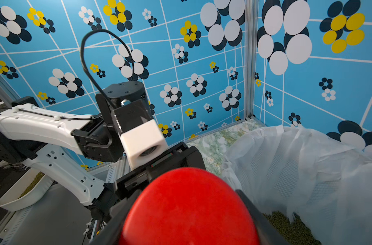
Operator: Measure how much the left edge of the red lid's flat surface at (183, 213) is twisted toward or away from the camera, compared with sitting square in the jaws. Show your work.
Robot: Normal (right, down, forward): x=0.04, y=-0.62, z=-0.78
Line between the fingertips: x=1.00, y=0.01, z=0.01
Result: 2 degrees toward the camera
